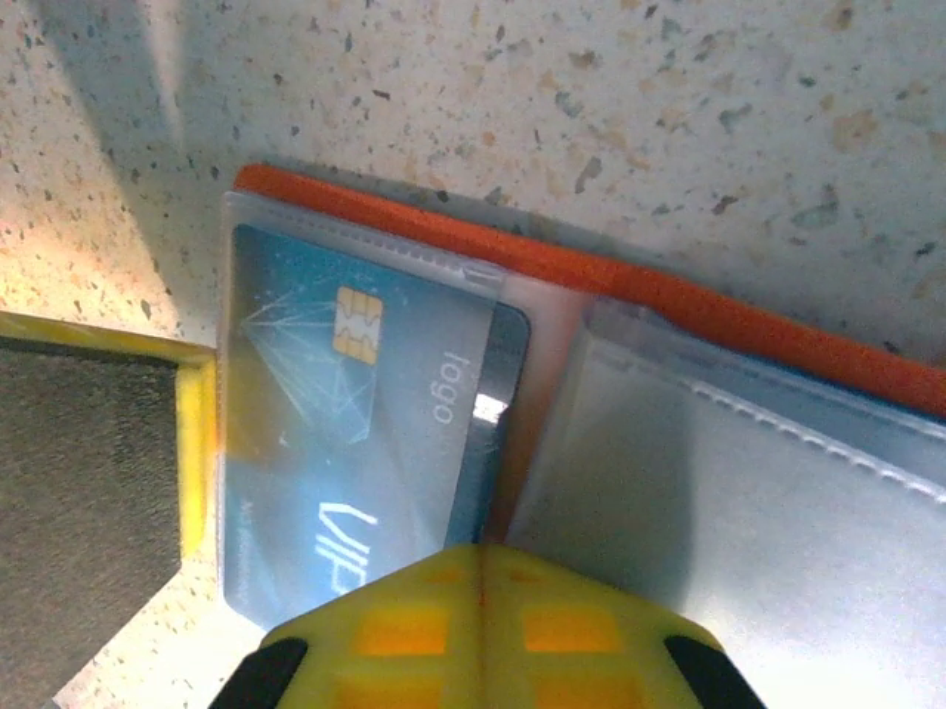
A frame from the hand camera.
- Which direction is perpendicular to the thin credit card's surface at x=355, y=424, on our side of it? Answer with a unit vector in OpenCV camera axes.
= x=-0.42, y=0.26, z=-0.87
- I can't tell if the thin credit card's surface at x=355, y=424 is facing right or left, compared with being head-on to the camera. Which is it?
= left
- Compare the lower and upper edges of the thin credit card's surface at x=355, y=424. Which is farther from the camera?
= the lower edge
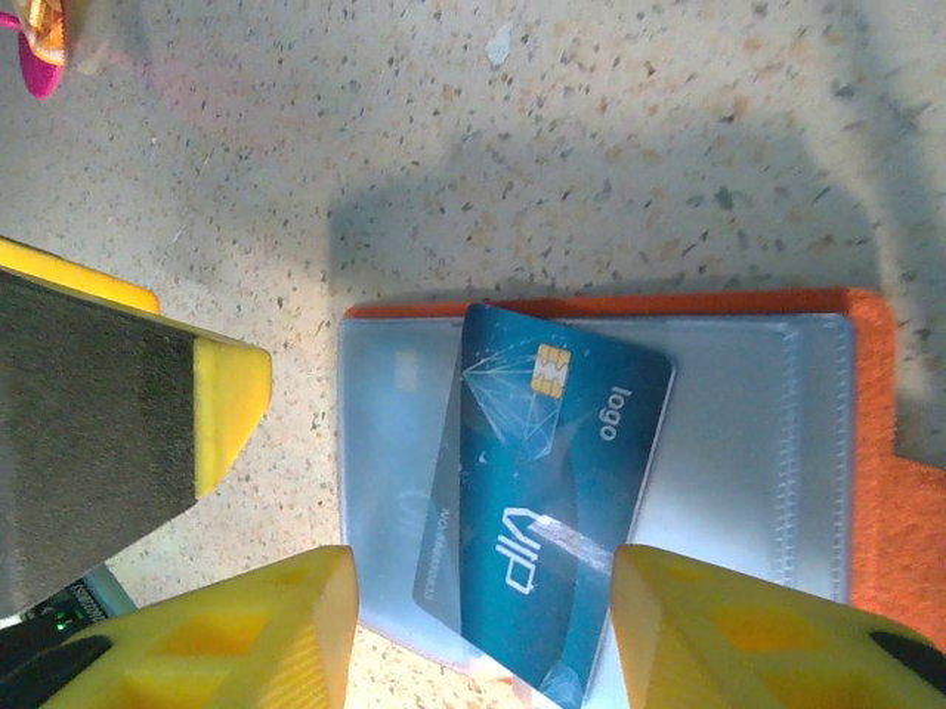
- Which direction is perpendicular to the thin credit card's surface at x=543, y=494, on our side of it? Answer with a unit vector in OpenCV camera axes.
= x=-0.59, y=0.03, z=-0.81
